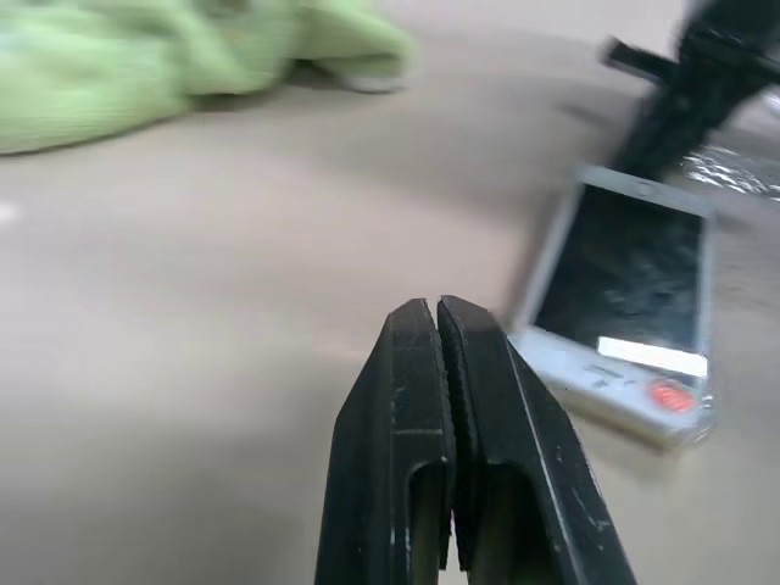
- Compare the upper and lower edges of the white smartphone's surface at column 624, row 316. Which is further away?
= the upper edge
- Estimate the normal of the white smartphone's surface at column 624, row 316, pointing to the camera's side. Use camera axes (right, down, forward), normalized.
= (0.05, -0.67, -0.74)
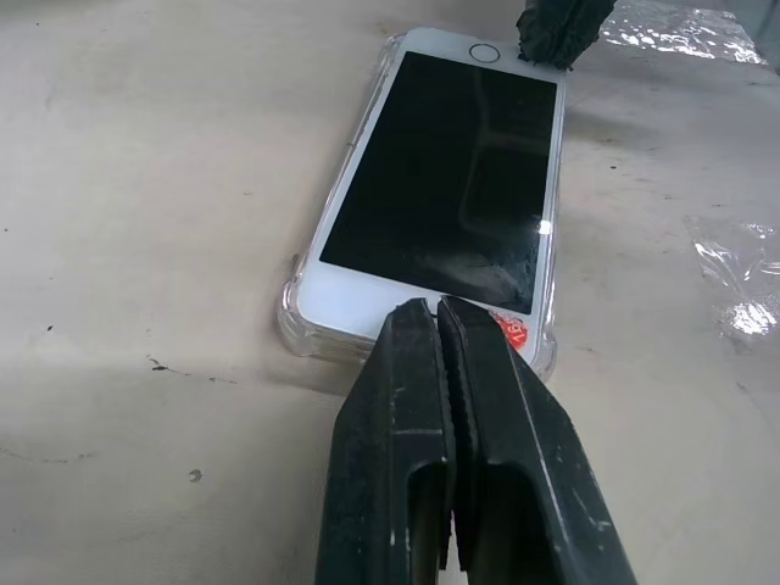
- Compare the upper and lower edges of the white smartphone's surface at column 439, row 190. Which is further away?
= the upper edge
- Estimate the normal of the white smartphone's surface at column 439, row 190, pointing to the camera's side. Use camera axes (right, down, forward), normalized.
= (0.07, -0.55, -0.83)
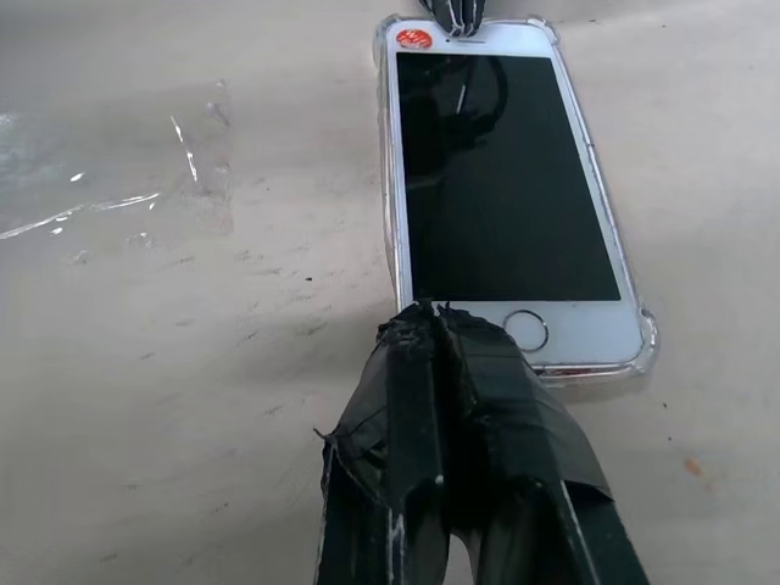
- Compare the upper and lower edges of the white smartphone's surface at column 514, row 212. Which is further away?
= the upper edge
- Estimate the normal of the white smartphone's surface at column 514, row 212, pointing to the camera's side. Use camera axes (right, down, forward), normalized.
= (0.06, -0.41, -0.91)
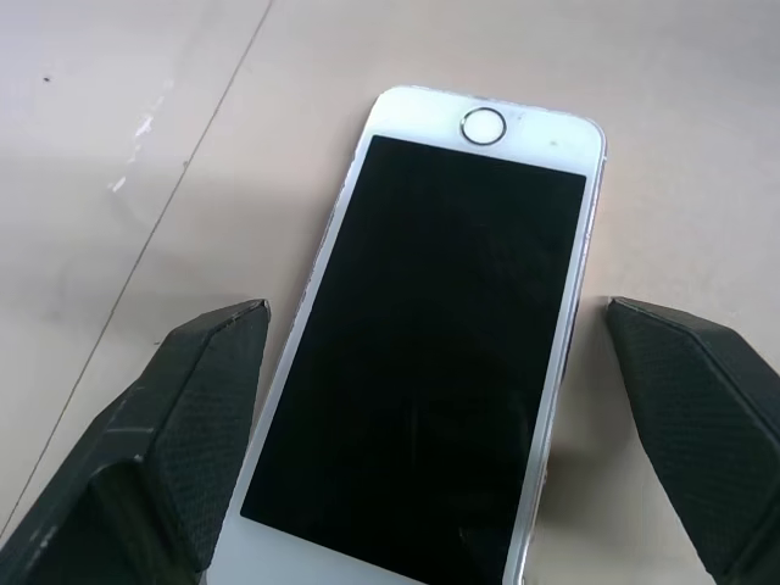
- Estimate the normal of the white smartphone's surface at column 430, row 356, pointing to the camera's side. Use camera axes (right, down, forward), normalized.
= (-0.14, -0.32, -0.94)
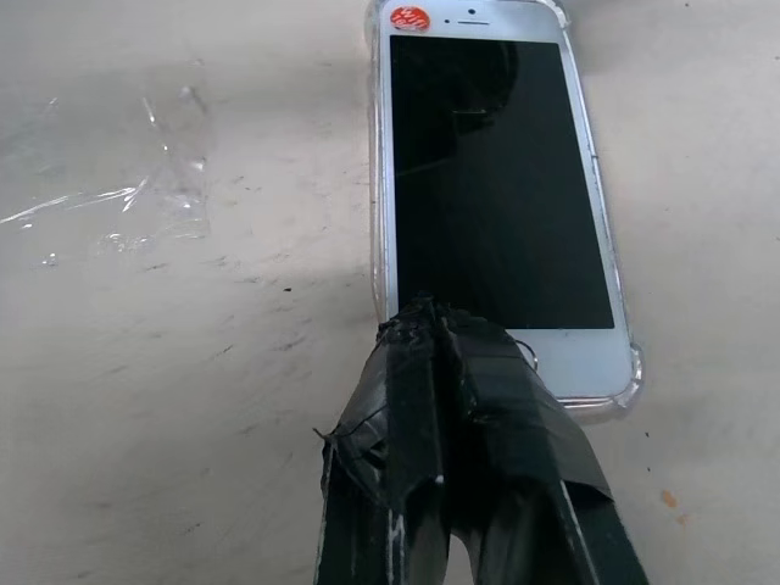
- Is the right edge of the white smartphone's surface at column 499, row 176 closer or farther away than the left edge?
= farther away
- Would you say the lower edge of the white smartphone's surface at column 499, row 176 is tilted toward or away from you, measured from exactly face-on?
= toward me
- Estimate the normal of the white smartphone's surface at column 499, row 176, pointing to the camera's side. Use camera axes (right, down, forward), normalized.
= (0.07, -0.30, -0.95)
